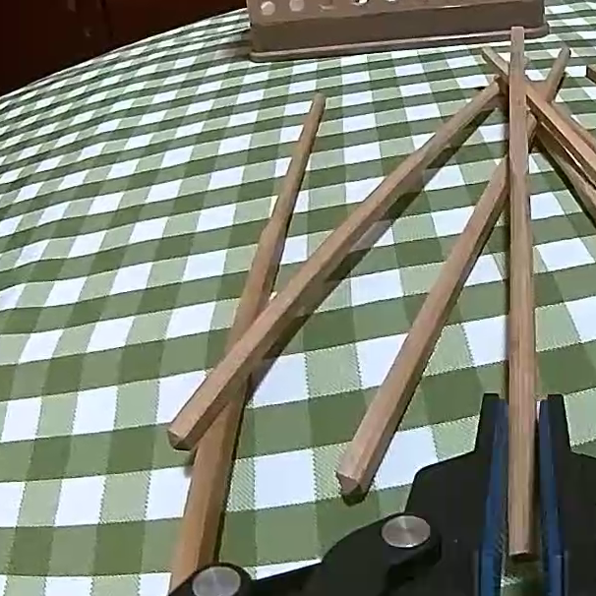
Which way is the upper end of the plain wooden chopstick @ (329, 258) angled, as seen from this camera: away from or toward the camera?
Away.
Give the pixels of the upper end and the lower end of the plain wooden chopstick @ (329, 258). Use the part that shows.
(499, 81) and (172, 444)
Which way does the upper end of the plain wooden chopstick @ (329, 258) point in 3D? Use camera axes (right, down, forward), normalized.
[0.54, -0.60, 0.58]
